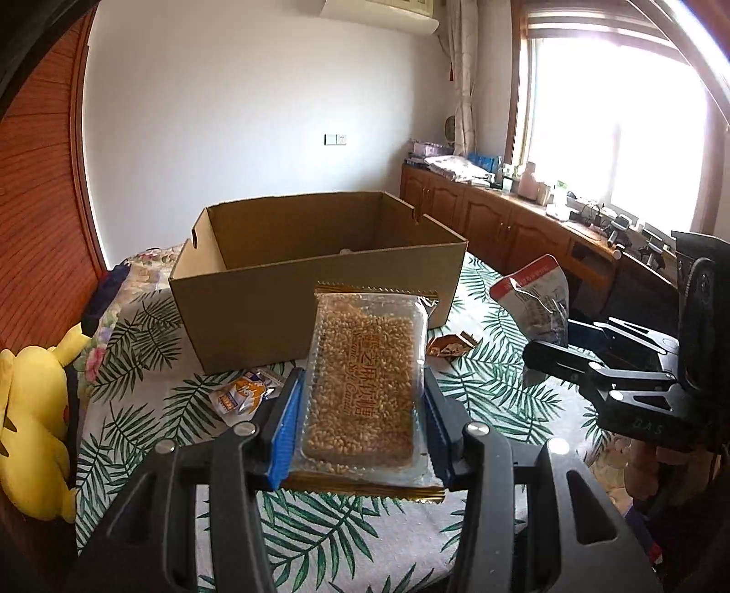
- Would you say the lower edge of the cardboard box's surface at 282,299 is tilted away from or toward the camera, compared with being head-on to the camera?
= away from the camera
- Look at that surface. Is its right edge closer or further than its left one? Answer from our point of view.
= further
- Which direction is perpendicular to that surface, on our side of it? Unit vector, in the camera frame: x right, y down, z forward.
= x=0.36, y=0.58, z=-0.73
